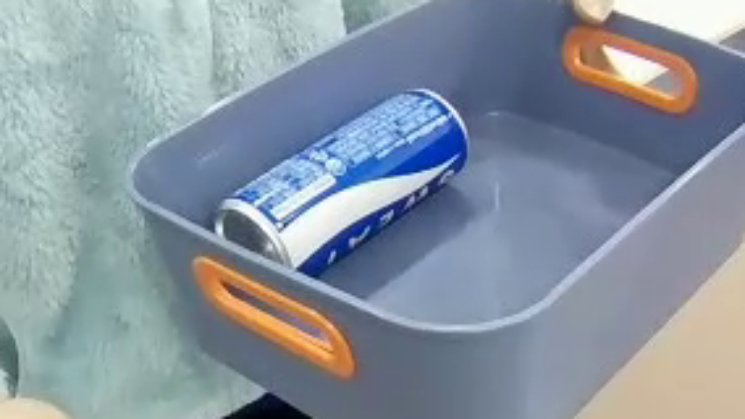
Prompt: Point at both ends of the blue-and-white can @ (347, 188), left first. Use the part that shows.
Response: (233, 257) and (463, 121)

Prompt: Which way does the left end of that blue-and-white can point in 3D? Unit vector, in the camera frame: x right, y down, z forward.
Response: (-0.70, 0.44, -0.56)

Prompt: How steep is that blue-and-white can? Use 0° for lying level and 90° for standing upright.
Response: 2 degrees.

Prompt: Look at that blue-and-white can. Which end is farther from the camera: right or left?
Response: The right end.

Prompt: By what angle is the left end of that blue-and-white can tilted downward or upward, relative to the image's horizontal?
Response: Downward by 31 degrees.

